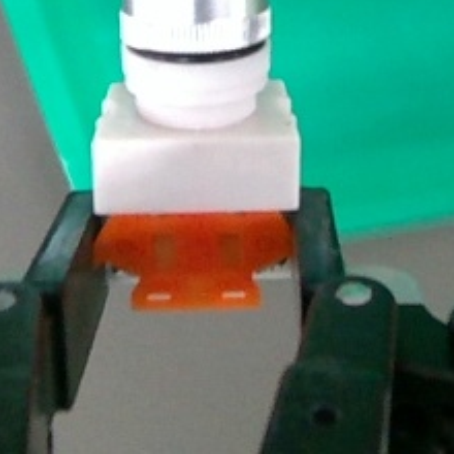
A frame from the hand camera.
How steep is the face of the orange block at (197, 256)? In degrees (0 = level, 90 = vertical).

26°

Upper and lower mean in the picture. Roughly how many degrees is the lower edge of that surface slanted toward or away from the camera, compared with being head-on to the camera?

20° away from the camera

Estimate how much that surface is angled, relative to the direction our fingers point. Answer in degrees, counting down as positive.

-5

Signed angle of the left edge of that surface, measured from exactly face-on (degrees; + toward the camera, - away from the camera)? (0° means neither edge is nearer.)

0

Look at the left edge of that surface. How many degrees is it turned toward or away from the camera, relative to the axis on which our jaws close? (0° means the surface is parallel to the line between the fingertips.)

3° toward the camera

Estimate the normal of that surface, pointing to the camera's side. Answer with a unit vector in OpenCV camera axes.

x=0.03, y=0.30, z=-0.95

